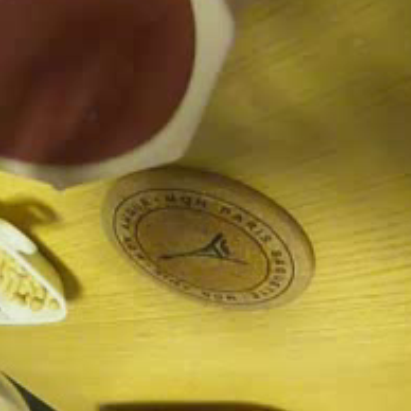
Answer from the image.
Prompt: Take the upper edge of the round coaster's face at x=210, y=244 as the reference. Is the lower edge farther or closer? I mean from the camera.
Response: farther

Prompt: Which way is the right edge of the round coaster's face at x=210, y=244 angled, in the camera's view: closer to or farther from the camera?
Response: closer

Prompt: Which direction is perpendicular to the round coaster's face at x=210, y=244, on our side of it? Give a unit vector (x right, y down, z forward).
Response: (-0.38, 0.70, -0.61)

